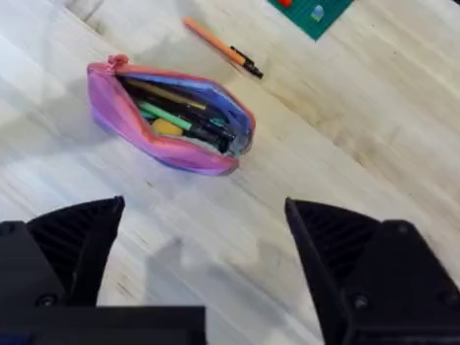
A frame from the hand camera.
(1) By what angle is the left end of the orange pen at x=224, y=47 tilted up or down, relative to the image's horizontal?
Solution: Up by 35°.
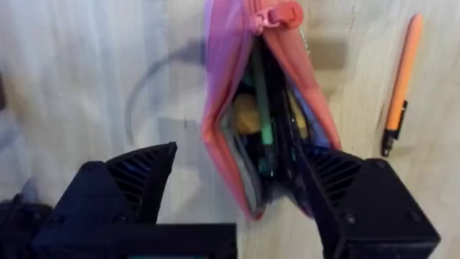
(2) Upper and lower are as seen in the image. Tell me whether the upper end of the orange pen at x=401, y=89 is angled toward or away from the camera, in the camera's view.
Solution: Toward the camera.
